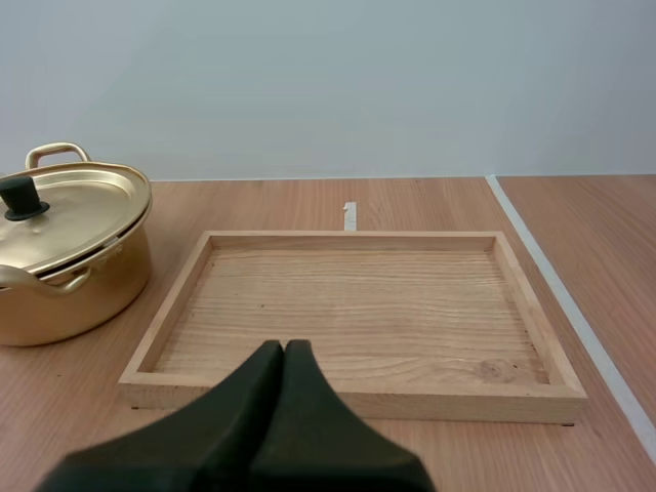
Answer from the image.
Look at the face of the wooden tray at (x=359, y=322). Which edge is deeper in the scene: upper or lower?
Upper.

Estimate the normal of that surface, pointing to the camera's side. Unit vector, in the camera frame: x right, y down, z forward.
x=-0.04, y=-0.81, z=-0.59

